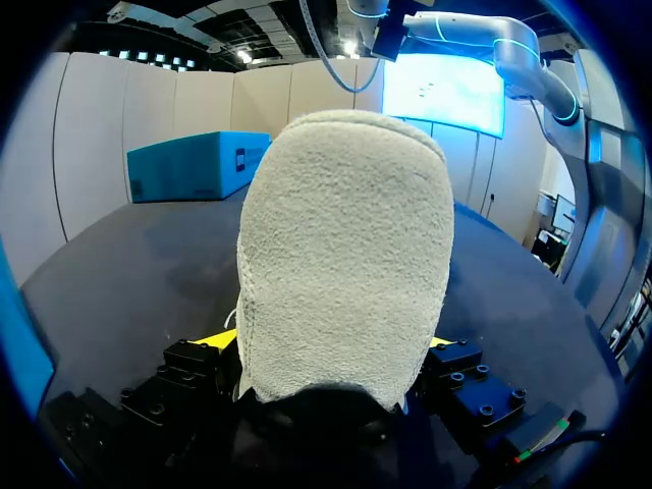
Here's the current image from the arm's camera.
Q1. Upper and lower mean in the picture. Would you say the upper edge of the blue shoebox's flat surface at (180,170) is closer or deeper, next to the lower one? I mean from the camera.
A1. closer

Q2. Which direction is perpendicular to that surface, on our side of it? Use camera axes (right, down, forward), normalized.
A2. x=-0.01, y=0.49, z=-0.87

